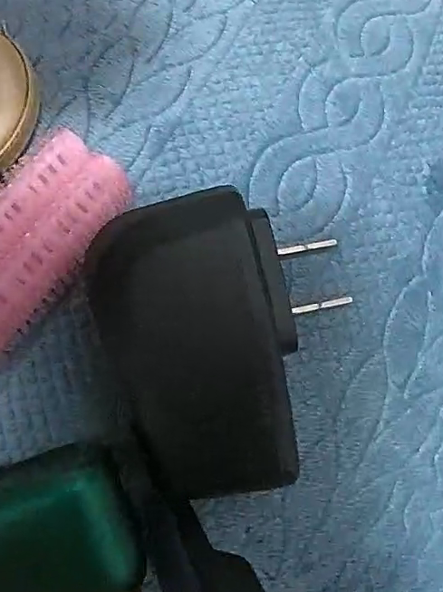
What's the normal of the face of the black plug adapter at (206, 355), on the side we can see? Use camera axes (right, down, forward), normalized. x=0.00, y=-0.11, z=-0.99
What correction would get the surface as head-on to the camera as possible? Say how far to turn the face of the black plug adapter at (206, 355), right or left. Turn it 2° right
